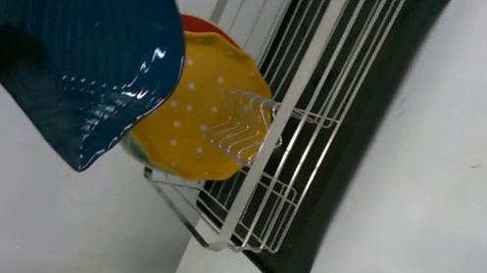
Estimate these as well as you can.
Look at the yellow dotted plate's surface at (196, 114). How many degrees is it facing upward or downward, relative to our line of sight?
Down by 2°
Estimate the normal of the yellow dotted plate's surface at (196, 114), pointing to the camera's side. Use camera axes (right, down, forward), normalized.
[0.15, 0.08, -0.99]
